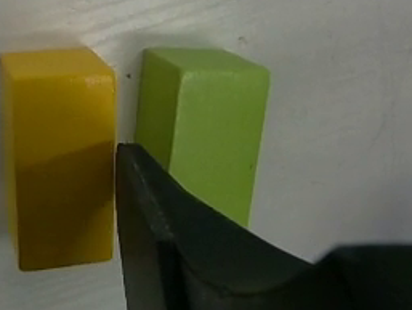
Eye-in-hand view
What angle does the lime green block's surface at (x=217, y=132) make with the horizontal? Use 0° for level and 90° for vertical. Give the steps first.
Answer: Normal (right, down, forward): [0.38, 0.30, -0.88]
Up: [0.41, 0.36, -0.84]
Result: 4 deg
